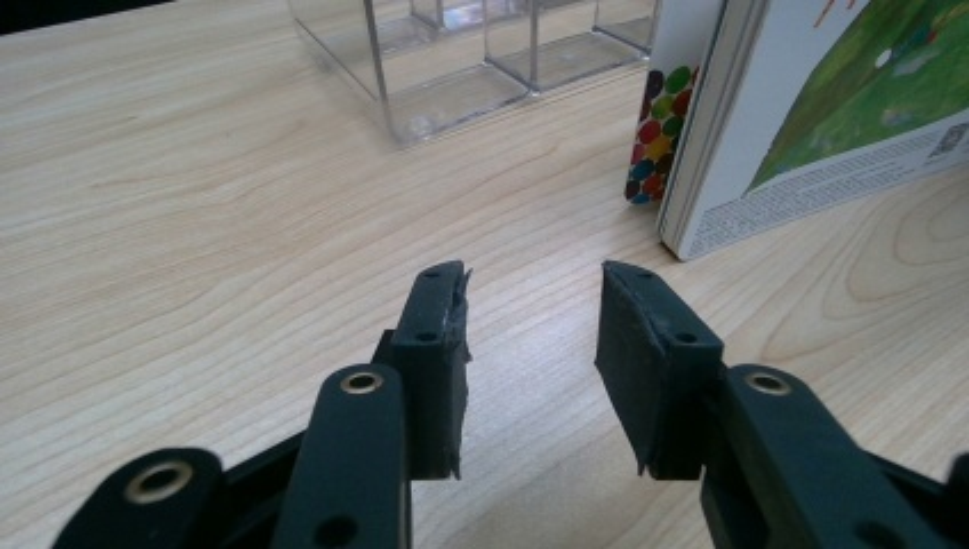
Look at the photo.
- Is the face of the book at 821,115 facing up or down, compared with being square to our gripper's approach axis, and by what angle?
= 25° down
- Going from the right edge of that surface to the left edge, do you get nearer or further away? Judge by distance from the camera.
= nearer
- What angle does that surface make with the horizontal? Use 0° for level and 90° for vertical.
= 85°
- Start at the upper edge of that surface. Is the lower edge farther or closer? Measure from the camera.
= farther
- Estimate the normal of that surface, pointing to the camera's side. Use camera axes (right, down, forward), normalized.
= x=0.37, y=0.62, z=-0.69
